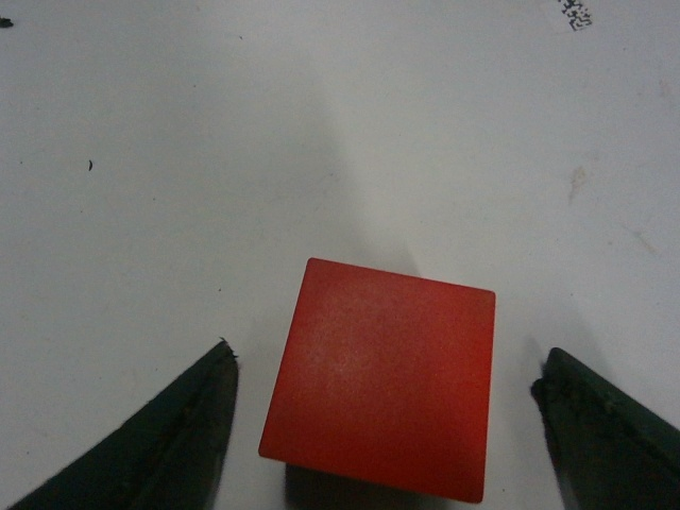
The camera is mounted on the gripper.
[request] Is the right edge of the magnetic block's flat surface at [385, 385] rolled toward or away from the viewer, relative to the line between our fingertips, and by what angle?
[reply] toward by 1°
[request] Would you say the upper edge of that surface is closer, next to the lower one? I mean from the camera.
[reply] no
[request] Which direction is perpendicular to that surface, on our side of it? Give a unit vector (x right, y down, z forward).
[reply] (-0.04, -0.43, -0.90)
